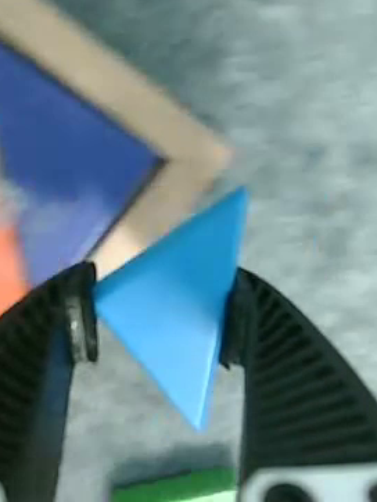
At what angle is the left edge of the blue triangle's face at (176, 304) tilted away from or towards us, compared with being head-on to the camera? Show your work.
Normal (right, down, forward): (0.07, 0.14, -0.99)
Result: 3° towards us.
